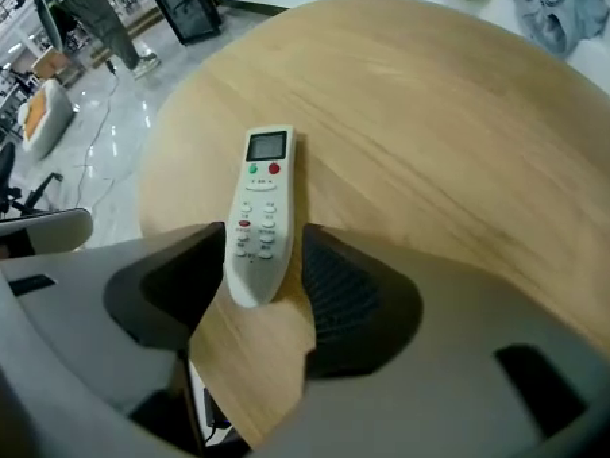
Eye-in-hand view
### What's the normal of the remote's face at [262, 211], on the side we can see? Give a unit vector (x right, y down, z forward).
(-0.07, -0.23, -0.97)

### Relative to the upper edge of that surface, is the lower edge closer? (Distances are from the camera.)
yes

